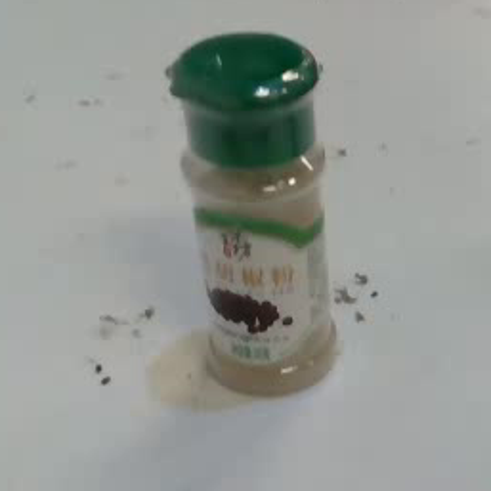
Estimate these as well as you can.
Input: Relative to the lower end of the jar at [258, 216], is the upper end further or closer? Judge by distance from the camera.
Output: Closer.
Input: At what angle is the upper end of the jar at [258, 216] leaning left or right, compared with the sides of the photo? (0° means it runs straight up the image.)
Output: 8 deg left.
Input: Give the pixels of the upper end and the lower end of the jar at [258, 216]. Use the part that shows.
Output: [233, 34] and [282, 393]
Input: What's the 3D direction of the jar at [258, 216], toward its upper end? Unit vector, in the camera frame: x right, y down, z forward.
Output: [-0.11, -0.82, -0.57]
